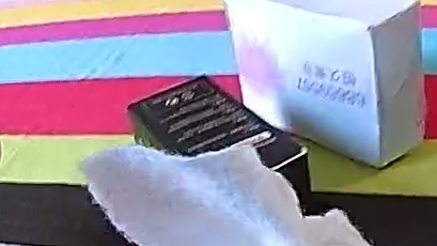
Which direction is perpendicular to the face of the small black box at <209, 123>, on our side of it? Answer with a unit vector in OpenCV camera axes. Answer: x=-0.18, y=-0.86, z=-0.48
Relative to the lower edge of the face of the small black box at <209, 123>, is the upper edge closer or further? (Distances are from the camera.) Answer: Further.
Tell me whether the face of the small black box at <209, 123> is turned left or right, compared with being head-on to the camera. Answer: Left.
